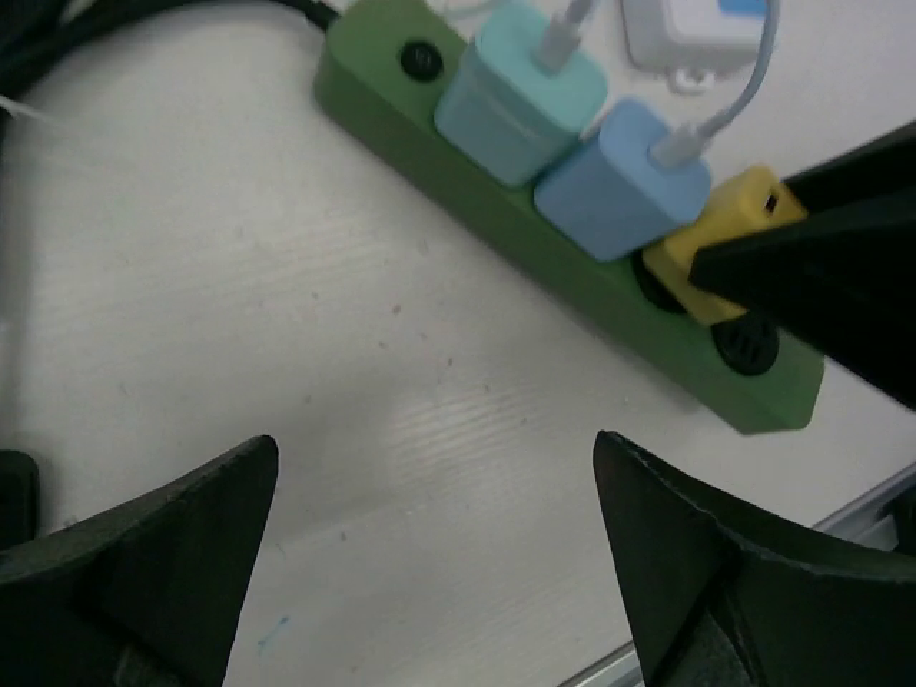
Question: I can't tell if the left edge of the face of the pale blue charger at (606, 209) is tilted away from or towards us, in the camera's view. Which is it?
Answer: Away.

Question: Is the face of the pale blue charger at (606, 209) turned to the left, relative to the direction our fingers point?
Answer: Yep.

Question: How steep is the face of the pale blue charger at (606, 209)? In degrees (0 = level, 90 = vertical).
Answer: 80 degrees.

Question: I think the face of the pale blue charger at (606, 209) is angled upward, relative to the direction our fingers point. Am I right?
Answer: Nope.

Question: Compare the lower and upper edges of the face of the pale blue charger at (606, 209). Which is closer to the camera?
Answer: Upper.

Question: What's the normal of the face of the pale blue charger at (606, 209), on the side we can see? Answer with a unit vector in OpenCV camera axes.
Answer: x=-0.47, y=0.80, z=-0.39

